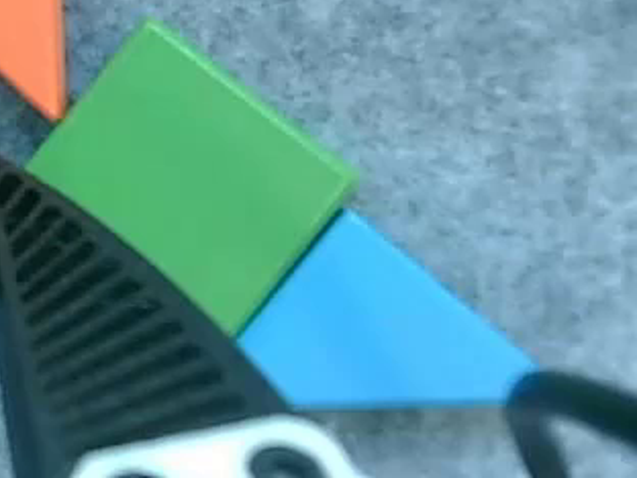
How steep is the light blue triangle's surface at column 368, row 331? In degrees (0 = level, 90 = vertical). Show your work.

Normal (right, down, forward): x=0.18, y=0.16, z=-0.97
Up: x=0.17, y=0.13, z=-0.98
Result: 2 deg

